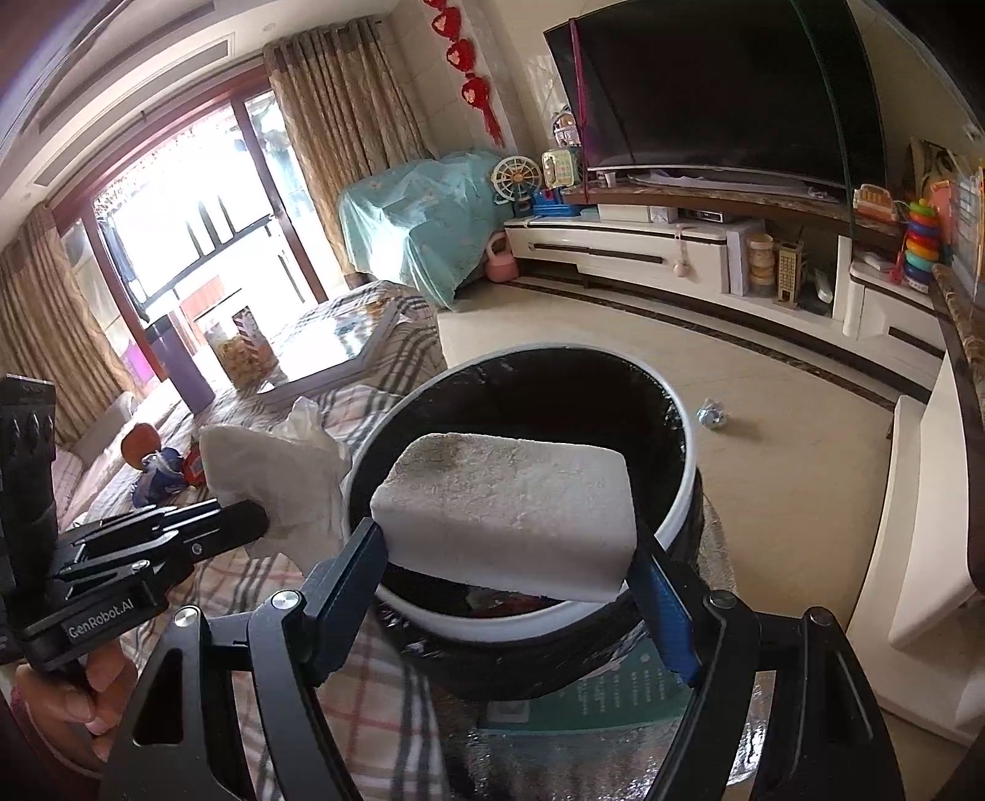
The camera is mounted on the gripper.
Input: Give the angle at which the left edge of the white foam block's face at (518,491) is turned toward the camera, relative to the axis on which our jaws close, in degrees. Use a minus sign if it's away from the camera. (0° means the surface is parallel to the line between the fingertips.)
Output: -3
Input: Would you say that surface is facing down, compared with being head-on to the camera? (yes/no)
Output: no
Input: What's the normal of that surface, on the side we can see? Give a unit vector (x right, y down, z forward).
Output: (-0.06, -0.83, -0.56)
